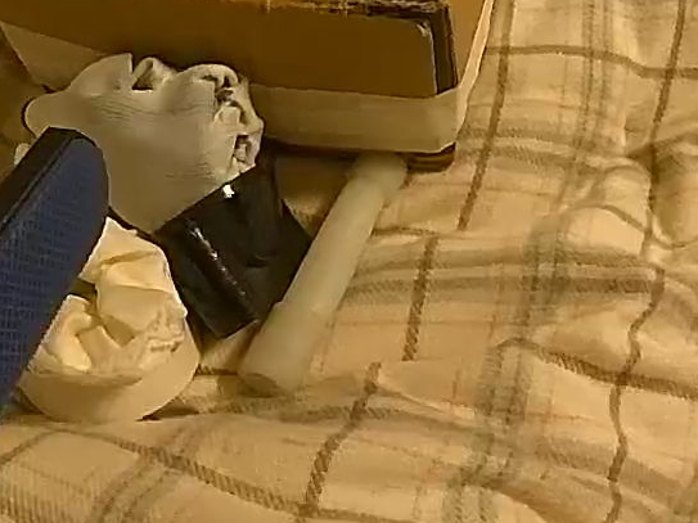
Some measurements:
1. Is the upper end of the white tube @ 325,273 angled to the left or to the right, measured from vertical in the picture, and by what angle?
27° right
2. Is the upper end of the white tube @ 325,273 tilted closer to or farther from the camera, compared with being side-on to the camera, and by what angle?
31° farther
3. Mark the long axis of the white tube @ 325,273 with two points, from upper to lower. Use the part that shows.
385,152 and 264,391
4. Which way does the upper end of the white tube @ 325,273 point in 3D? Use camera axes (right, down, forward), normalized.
(0.36, -0.77, 0.53)
